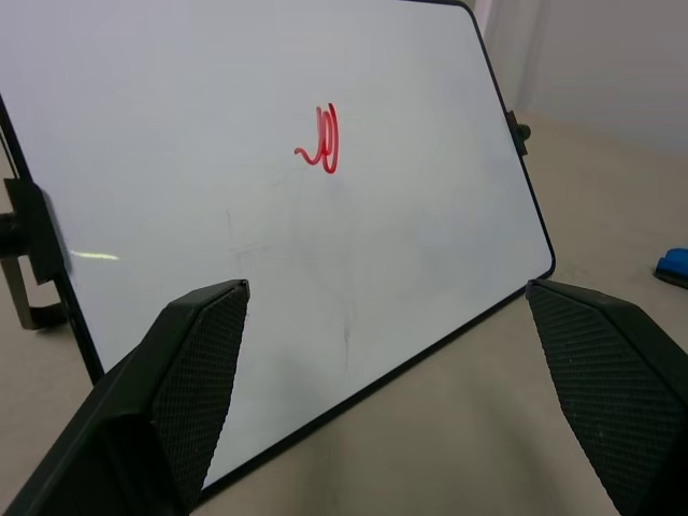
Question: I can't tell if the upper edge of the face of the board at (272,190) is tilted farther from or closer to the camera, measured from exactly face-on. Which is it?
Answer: Farther

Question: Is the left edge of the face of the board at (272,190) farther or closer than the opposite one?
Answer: Closer

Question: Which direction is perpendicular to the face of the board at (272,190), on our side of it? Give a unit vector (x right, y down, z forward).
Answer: x=0.59, y=-0.18, z=-0.78

